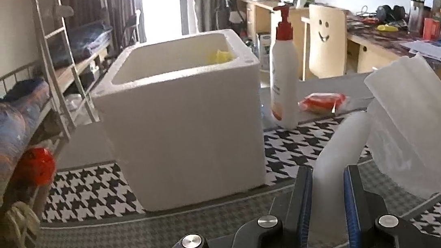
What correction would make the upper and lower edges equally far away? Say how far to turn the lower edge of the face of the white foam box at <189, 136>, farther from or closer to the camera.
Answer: Turn it closer to the camera by 34°
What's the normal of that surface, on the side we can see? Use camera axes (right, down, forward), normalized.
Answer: x=0.16, y=0.52, z=-0.84
